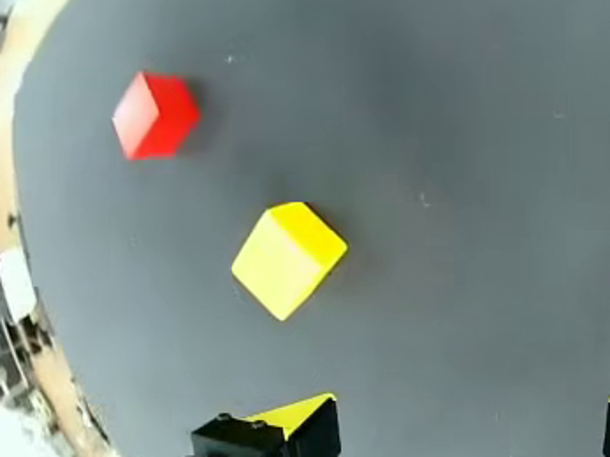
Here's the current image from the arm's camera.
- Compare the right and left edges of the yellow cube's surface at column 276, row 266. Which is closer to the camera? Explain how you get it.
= Normal (right, down, forward): x=-0.42, y=0.16, z=-0.89
Result: the right edge
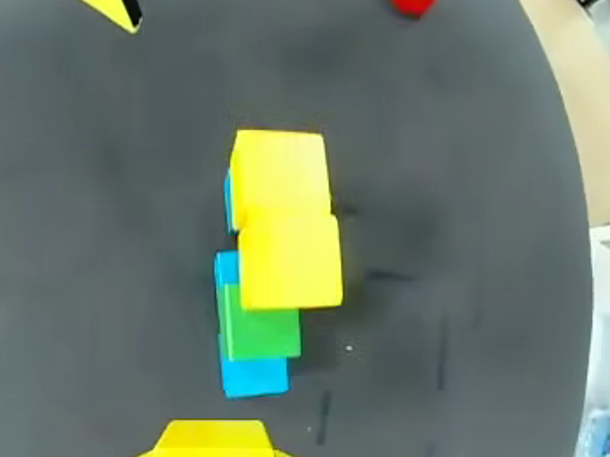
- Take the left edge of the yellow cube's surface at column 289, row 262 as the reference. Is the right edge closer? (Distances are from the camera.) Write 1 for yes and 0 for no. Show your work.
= Normal (right, down, forward): x=0.27, y=-0.24, z=-0.93
Result: 0
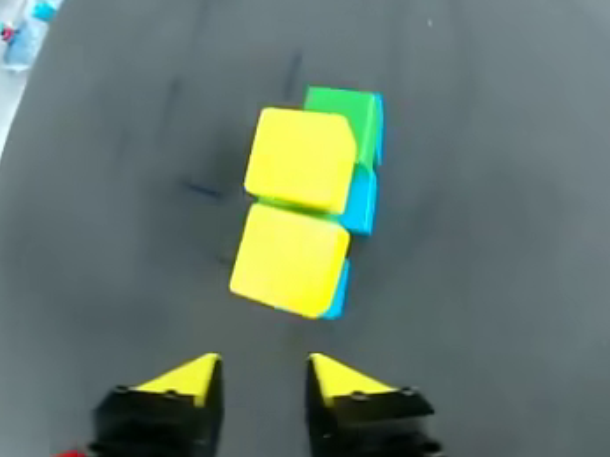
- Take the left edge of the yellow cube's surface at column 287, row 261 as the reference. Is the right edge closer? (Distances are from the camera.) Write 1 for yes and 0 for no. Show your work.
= Normal (right, down, forward): x=-0.21, y=-0.10, z=-0.97
Result: 1
